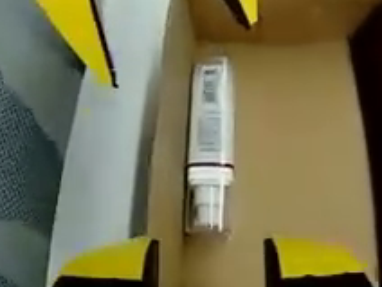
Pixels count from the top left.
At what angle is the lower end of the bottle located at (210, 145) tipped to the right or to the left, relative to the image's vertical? to the left by 2°
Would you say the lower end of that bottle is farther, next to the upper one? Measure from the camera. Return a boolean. false
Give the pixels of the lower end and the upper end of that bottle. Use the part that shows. (207, 233) and (212, 58)
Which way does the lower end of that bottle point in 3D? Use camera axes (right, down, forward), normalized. (-0.05, 0.95, -0.32)
